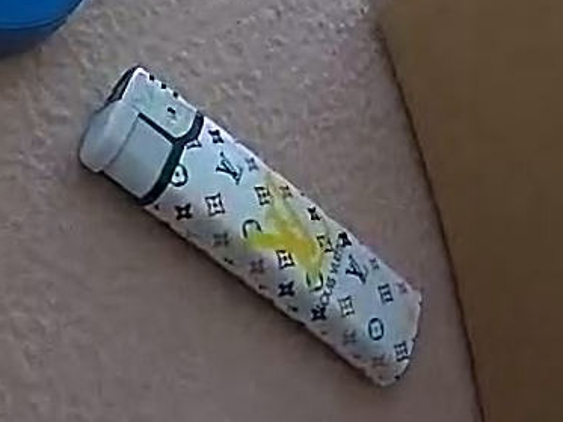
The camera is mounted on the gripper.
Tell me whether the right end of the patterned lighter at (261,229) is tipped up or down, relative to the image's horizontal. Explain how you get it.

Ends: right (414,360); left (101,104)
Result: Down

